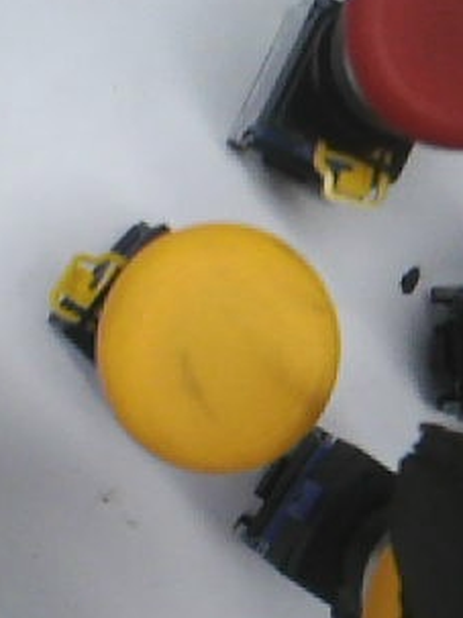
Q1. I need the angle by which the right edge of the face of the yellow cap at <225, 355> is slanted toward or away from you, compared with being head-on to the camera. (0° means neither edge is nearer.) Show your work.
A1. Normal (right, down, forward): [0.25, 0.01, -0.97]
Result: away by 14 deg

